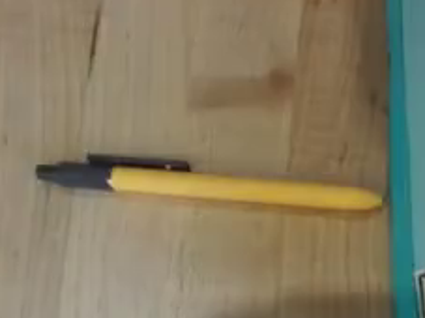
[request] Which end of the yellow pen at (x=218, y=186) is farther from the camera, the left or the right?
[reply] left
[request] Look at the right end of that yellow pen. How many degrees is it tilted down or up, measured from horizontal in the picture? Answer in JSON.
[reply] {"direction": "down", "degrees": 6}
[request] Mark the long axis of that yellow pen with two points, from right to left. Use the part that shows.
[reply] (x=381, y=204) and (x=36, y=165)
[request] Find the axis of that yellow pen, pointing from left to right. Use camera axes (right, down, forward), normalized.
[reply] x=0.94, y=0.08, z=-0.33
